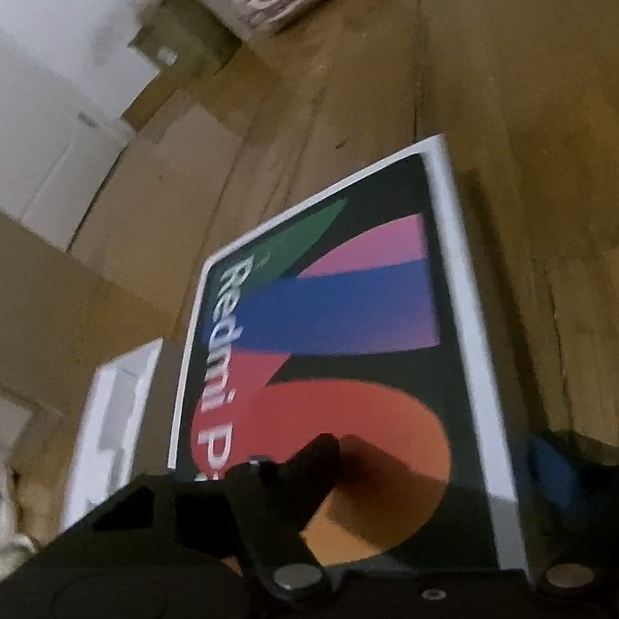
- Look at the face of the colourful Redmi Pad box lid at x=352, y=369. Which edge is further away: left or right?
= Left
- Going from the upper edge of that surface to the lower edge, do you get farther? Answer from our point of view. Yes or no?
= No
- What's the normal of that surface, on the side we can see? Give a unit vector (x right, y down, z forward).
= (-0.63, -0.48, -0.61)
